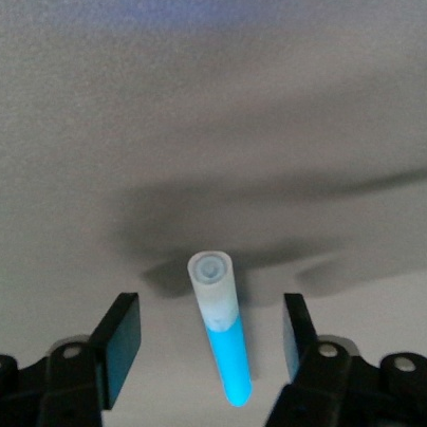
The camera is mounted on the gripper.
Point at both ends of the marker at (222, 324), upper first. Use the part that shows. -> (203, 251) and (243, 405)
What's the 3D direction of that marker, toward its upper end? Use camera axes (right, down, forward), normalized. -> [-0.13, -0.66, -0.74]
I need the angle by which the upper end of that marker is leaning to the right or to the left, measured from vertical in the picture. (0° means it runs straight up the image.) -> Left by 14 degrees.
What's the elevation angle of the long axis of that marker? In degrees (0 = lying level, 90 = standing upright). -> 1 degree.
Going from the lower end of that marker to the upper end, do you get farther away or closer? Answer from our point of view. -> Closer.
